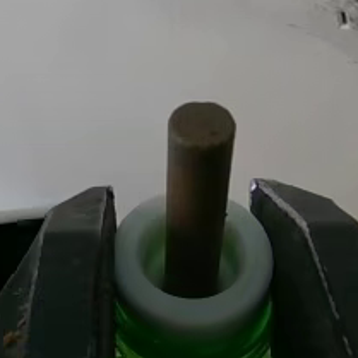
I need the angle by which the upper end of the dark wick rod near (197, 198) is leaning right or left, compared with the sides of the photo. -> right by 4 degrees
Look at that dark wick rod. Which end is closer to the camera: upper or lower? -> upper
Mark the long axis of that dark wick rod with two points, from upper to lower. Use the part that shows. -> (203, 102) and (190, 298)
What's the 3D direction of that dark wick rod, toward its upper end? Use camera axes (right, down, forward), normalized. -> x=0.04, y=-0.83, z=-0.56
